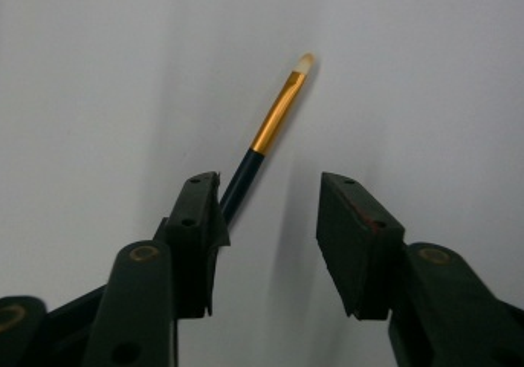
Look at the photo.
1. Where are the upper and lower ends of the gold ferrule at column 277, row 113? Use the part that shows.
column 299, row 72 and column 257, row 152
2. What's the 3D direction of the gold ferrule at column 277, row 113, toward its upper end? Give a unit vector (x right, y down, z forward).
x=0.46, y=-0.88, z=-0.11
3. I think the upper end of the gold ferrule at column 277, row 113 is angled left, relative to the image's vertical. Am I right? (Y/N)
N
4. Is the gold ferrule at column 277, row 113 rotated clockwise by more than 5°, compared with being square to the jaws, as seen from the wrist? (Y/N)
Y
